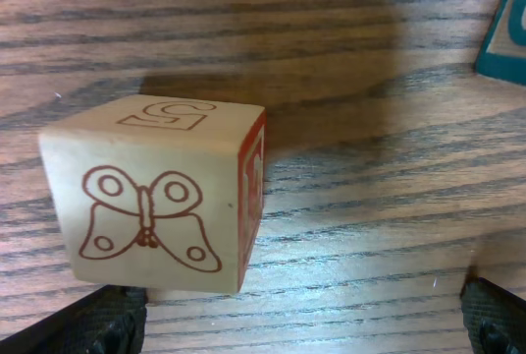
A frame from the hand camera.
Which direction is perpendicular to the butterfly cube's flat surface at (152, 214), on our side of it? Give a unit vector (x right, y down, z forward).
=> x=-0.15, y=0.40, z=-0.90
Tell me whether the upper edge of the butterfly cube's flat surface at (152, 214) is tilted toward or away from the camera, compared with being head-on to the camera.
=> toward
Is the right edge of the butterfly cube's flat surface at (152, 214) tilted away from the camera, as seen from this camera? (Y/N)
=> N
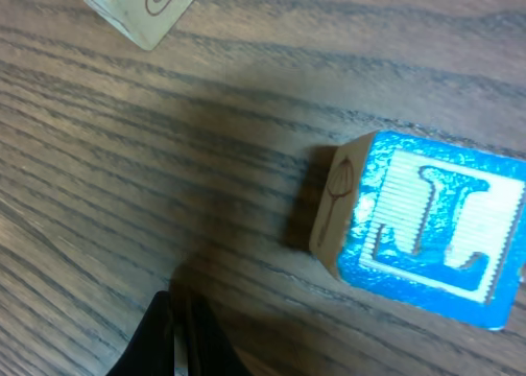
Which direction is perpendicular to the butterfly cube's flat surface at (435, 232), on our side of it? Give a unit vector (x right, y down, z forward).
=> x=0.03, y=0.00, z=-1.00
